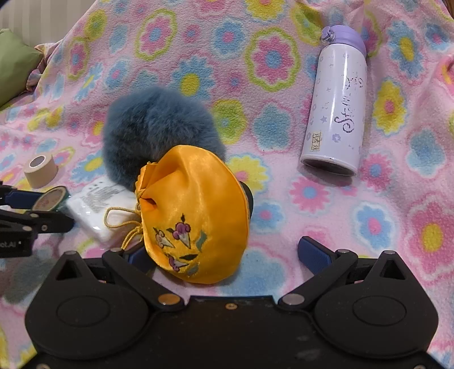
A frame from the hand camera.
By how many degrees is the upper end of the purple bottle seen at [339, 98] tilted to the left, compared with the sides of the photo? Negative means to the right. -6
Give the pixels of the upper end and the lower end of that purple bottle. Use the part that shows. [343, 25] and [327, 171]
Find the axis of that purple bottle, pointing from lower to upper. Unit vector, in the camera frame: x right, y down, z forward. [0.28, -0.96, 0.02]
